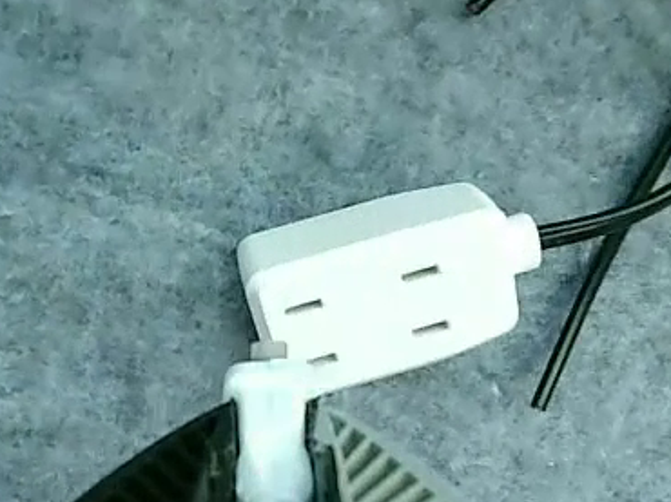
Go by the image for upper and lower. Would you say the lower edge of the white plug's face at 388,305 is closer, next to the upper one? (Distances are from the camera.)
no
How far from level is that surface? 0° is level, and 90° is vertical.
6 deg
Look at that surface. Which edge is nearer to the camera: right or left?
the left edge
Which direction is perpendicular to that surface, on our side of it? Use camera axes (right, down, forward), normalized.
(0.23, 0.24, -0.94)
